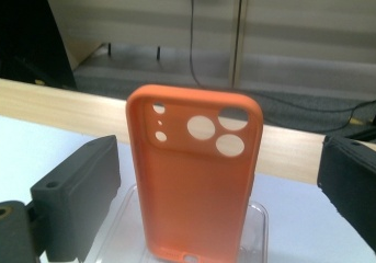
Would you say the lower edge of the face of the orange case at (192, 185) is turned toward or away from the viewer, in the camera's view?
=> Away
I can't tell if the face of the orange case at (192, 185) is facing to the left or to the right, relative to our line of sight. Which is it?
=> Left
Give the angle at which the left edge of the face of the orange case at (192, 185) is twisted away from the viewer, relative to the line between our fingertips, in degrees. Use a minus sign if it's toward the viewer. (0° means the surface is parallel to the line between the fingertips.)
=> 11
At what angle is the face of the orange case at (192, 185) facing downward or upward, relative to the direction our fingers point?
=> 13 deg down
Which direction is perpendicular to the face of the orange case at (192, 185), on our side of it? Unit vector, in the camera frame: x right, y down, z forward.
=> x=-0.23, y=0.51, z=-0.83
